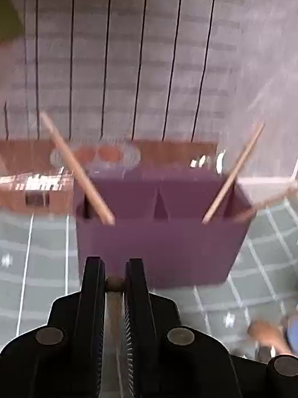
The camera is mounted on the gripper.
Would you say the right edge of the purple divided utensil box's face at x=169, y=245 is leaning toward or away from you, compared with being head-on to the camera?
Away
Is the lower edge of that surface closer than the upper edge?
No
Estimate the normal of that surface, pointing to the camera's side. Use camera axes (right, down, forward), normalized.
(0.15, 0.61, -0.78)
